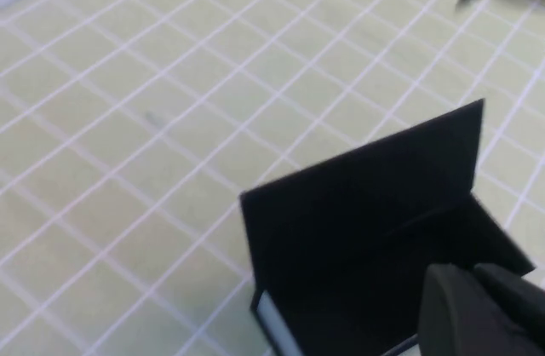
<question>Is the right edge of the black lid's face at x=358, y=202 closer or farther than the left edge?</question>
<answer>Farther.</answer>
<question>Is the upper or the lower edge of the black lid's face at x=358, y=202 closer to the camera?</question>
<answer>Upper.</answer>
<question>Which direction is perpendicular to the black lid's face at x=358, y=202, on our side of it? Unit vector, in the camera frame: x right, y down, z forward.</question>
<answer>[0.43, 0.49, -0.76]</answer>
